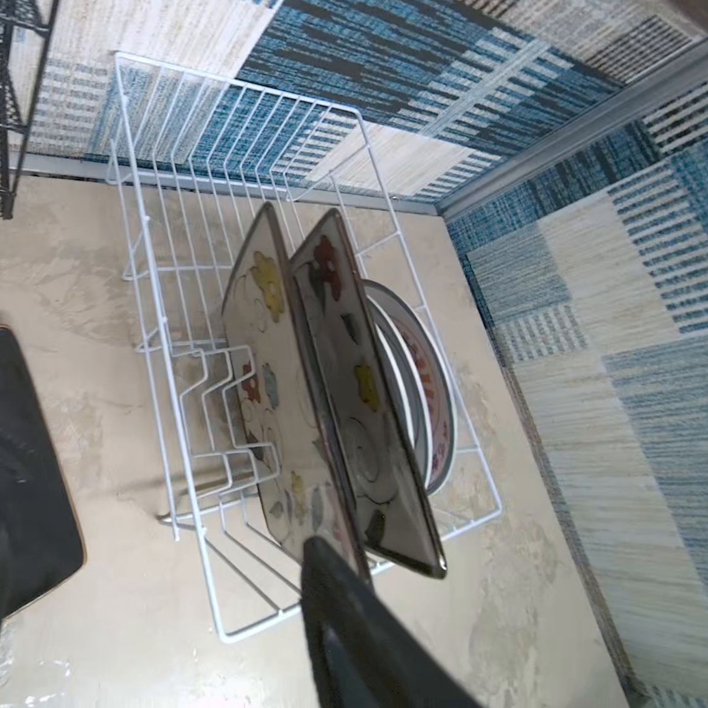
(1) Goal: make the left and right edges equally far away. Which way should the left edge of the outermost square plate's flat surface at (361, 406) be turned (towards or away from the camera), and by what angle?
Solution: turn it towards the camera by 62 degrees
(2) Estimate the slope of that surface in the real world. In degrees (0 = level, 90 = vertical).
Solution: 67 degrees
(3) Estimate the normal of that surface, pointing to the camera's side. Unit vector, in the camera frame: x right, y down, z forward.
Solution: [-0.87, 0.16, -0.47]
